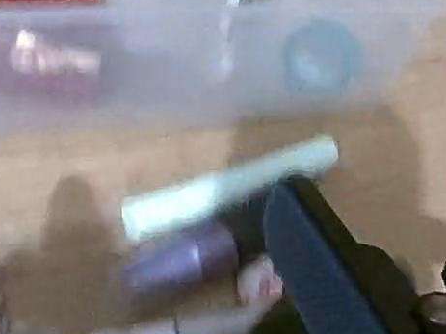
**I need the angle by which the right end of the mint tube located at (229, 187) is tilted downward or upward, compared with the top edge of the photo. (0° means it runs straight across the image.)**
upward by 22 deg

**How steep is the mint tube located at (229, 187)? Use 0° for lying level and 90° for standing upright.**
1 deg

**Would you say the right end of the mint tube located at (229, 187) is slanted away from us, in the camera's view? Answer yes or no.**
yes

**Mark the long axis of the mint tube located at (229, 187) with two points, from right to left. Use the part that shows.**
(335, 141) and (121, 227)

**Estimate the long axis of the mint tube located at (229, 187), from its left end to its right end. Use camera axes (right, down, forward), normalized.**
x=0.80, y=-0.29, z=0.52

